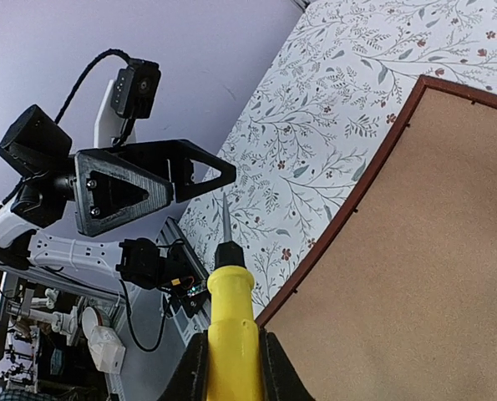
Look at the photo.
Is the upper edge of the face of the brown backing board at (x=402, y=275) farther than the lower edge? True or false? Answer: true
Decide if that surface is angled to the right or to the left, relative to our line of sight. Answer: left
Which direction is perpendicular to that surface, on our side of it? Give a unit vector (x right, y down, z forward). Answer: x=-0.72, y=-0.36, z=-0.60
